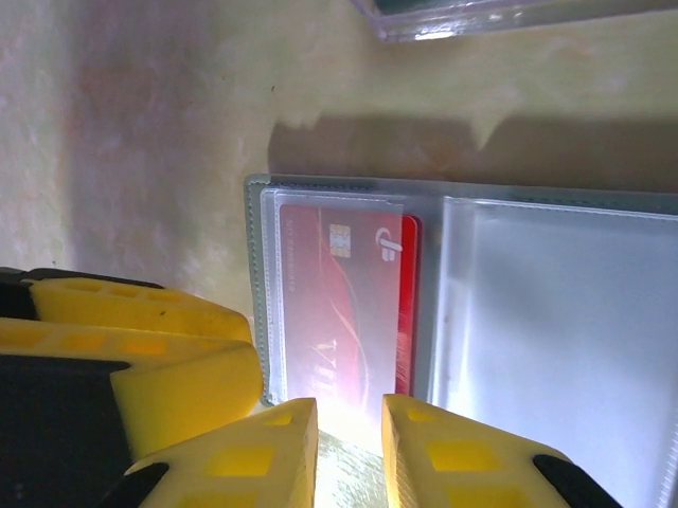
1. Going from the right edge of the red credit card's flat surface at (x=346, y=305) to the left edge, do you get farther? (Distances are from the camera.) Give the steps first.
Normal (right, down, forward): [-0.58, 0.21, -0.79]
Result: yes
